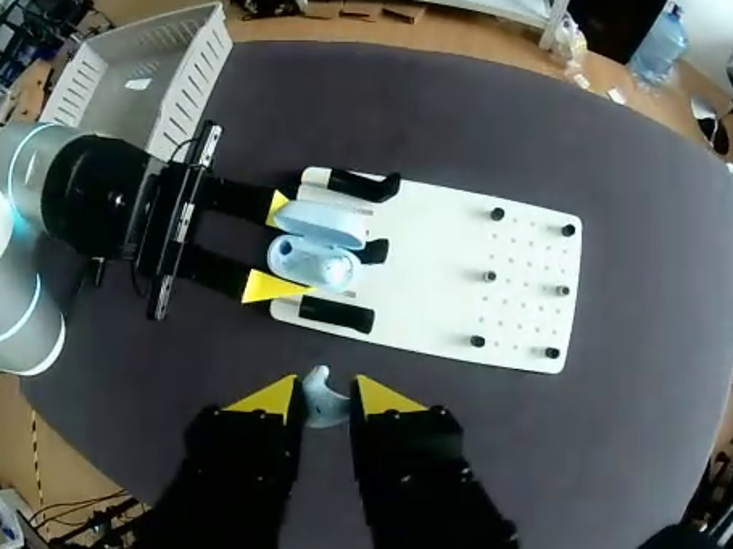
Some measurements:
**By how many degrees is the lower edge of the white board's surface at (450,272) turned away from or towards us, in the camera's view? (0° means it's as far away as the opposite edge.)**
towards us by 6°

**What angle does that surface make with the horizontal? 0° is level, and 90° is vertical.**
1°

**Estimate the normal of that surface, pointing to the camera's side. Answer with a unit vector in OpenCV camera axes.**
x=-0.09, y=-0.10, z=-0.99

